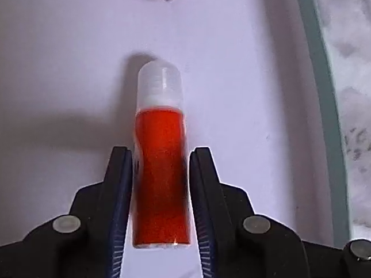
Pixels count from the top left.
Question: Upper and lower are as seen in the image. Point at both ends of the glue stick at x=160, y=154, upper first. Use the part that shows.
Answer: x=159, y=60 and x=161, y=247

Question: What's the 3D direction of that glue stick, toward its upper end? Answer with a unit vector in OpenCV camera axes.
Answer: x=-0.04, y=-0.93, z=0.36

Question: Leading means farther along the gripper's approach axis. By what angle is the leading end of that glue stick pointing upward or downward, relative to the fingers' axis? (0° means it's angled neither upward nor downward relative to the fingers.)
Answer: 42° up

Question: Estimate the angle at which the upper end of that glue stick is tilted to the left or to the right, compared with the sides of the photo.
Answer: 1° left

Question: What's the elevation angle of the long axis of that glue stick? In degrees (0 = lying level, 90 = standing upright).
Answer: 16°

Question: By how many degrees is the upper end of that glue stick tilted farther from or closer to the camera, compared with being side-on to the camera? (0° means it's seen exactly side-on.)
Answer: 20° farther

